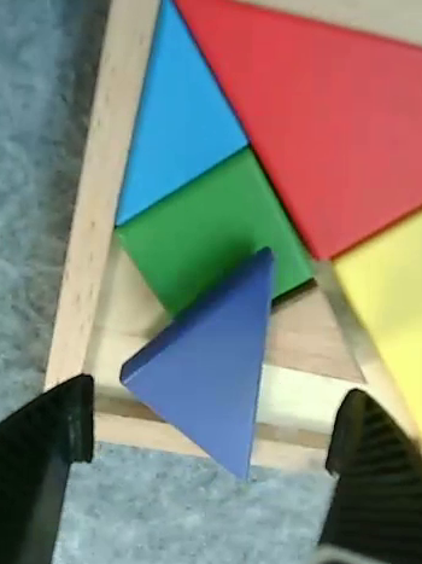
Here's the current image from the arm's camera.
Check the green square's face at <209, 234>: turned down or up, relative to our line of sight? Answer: down
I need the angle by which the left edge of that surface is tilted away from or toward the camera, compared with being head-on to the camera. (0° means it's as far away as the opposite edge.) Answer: 9° toward the camera
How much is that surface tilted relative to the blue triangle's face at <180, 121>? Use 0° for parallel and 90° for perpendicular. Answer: 1°
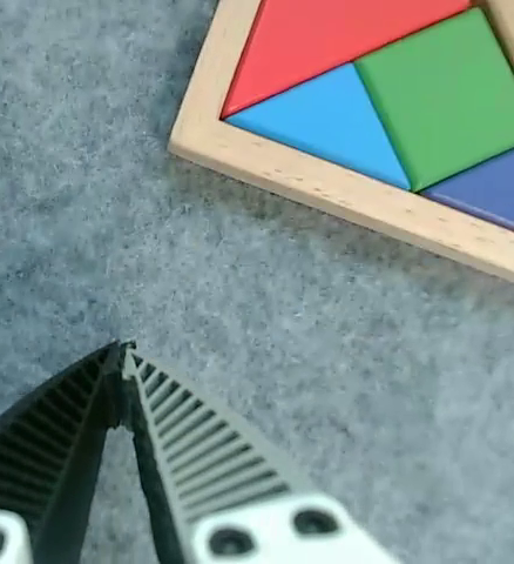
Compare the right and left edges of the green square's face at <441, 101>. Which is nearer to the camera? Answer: the left edge
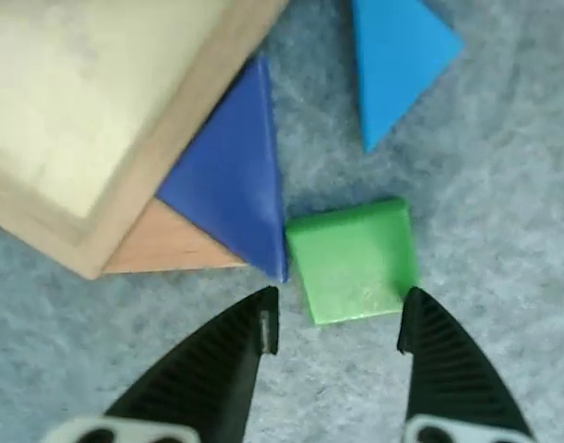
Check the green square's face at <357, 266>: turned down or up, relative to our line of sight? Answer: down
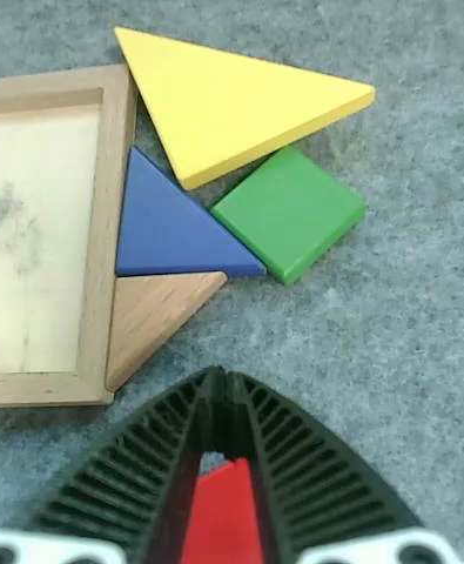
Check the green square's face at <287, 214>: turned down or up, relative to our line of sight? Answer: up
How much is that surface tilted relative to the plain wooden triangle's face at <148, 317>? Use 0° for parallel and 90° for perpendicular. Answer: 2°
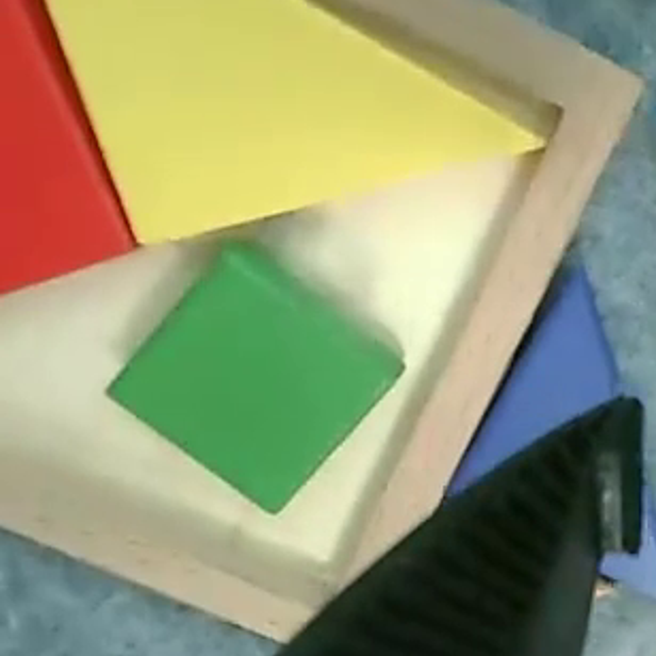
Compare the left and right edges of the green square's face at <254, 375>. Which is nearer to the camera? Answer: the right edge
